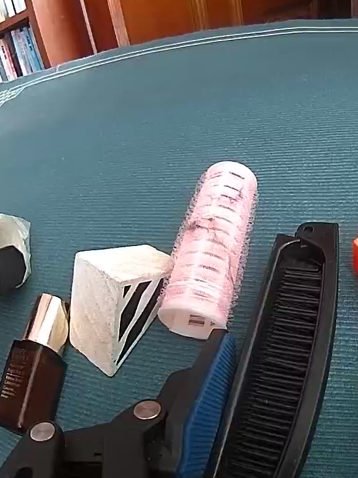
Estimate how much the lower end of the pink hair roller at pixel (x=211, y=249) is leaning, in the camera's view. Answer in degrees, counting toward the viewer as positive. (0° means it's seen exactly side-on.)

34

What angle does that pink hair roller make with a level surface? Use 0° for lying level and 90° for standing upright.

5 deg

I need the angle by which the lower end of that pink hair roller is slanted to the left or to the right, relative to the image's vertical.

To the left by 13 deg

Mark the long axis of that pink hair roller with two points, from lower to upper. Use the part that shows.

(x=192, y=339) and (x=234, y=161)

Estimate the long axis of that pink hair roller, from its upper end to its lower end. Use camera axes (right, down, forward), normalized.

(-0.25, 0.81, -0.53)

